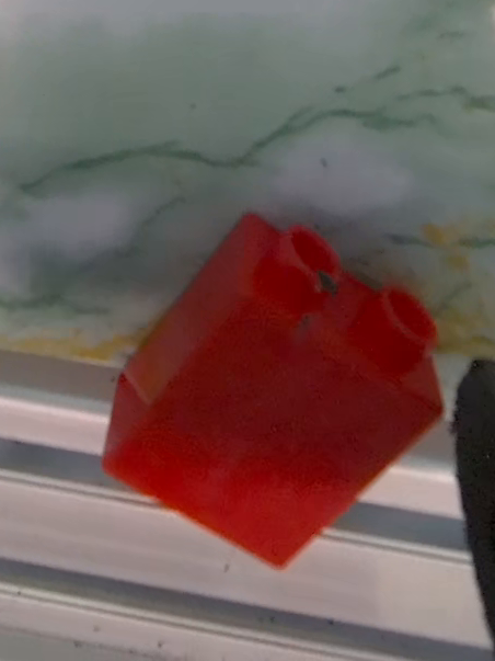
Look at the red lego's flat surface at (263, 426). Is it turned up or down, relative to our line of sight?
down
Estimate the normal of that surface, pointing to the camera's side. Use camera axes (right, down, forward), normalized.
(-0.03, 0.68, -0.73)
